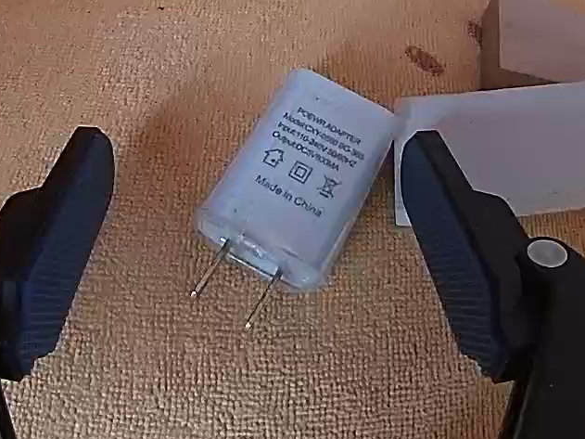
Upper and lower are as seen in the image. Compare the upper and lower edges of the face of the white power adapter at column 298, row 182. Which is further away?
The upper edge.
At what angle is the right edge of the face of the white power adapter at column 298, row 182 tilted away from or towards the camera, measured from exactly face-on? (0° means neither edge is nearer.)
Away from the camera by 11°.
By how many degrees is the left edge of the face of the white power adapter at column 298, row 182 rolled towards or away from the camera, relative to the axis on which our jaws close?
Towards the camera by 6°.
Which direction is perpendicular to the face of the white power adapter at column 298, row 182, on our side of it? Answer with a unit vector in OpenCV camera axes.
x=0.17, y=-0.29, z=-0.94
